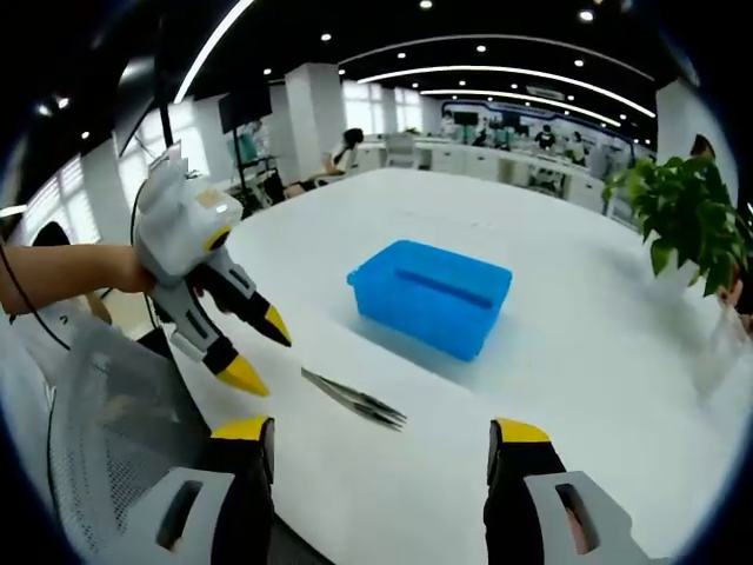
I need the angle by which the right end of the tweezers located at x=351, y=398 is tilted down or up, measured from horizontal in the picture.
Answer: 26 degrees down.
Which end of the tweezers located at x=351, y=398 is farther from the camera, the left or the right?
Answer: The left end.
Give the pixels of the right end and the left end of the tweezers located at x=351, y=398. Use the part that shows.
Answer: x=405, y=423 and x=299, y=371
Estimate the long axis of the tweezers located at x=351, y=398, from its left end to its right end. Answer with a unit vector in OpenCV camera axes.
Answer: [0.86, 0.22, -0.46]
